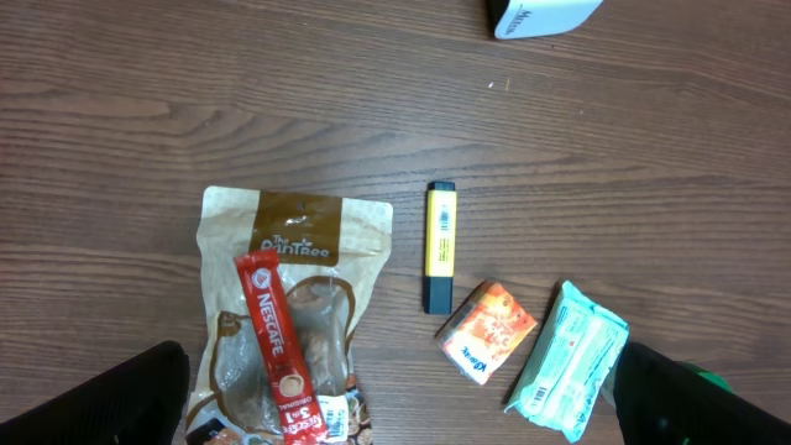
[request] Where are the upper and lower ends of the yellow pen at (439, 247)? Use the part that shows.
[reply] (441, 181) and (436, 314)
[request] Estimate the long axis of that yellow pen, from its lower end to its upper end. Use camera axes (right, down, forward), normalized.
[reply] x=0.04, y=-1.00, z=0.02
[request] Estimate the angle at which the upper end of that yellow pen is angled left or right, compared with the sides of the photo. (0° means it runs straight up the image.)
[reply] Right by 2°
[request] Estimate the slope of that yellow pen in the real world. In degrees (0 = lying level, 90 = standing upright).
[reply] 1°
